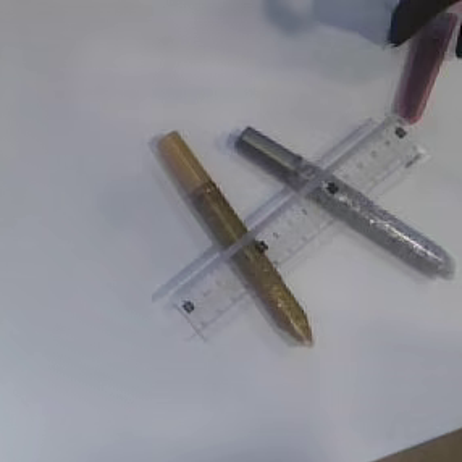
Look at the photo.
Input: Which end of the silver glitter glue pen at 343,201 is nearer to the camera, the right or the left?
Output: left
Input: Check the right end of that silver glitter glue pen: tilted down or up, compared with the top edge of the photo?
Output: down
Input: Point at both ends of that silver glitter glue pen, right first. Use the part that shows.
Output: 453,275 and 241,133
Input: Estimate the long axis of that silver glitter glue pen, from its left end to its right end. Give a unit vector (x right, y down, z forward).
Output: (0.80, 0.58, 0.13)
